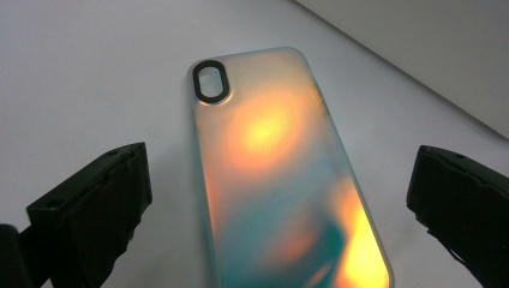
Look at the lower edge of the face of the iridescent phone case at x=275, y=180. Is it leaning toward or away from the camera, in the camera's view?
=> Toward
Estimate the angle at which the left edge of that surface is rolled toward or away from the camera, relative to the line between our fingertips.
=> 3° toward
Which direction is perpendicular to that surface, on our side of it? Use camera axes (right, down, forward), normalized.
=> (0.06, -0.43, -0.90)
